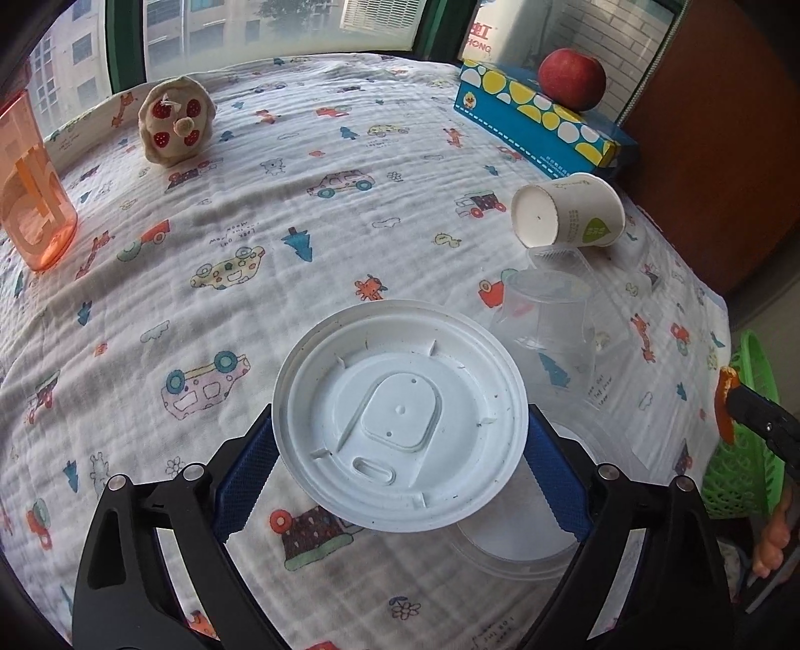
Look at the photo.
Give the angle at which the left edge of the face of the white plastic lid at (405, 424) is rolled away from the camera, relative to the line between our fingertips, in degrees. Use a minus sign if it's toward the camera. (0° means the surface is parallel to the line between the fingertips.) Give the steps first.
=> Normal (right, down, forward): x=0.01, y=-0.54, z=-0.84
Line between the fingertips: x=1.00, y=0.01, z=0.00
Result: 0
